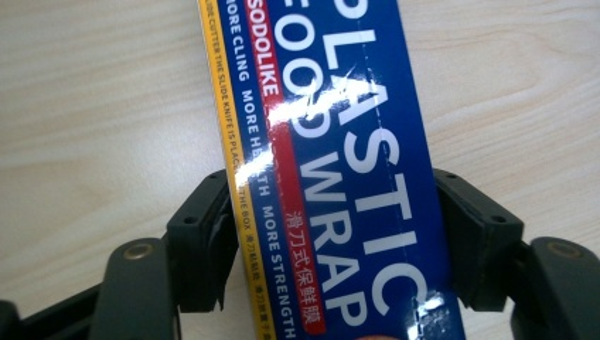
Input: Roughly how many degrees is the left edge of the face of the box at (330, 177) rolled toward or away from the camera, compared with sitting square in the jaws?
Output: toward the camera by 4°
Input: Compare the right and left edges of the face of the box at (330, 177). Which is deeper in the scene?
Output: the right edge
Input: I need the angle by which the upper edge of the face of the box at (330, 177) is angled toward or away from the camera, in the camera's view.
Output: away from the camera by 2°
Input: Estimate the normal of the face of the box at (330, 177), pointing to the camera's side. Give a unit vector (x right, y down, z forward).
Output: x=0.07, y=-0.06, z=-1.00
